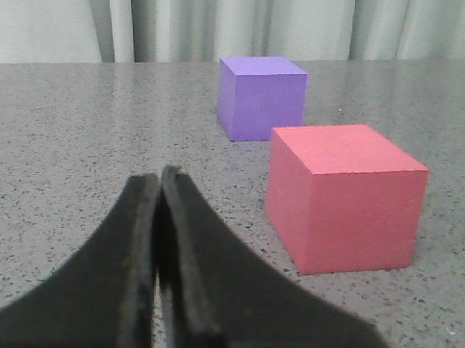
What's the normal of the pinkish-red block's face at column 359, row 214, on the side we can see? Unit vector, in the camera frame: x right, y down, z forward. [0.22, 0.47, -0.86]
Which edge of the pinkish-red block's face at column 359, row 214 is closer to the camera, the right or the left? Left.
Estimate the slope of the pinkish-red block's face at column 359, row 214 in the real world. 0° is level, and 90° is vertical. 90°.
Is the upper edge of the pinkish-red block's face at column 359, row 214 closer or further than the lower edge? Closer.
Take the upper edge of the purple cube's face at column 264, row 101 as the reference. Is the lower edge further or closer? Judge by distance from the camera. Further.
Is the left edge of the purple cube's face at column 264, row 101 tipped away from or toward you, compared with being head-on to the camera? Toward.
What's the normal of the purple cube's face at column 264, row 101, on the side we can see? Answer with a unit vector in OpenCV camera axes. [0.21, 0.48, -0.85]
